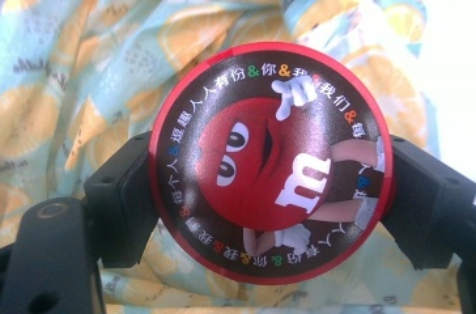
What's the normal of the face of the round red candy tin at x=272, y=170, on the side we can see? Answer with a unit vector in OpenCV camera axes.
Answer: [-0.13, 0.17, -0.98]
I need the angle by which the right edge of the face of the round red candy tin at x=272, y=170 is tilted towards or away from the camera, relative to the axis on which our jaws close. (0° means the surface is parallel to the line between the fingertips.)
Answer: 6° towards
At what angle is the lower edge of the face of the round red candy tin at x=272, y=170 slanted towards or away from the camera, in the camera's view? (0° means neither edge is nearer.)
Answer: 12° away
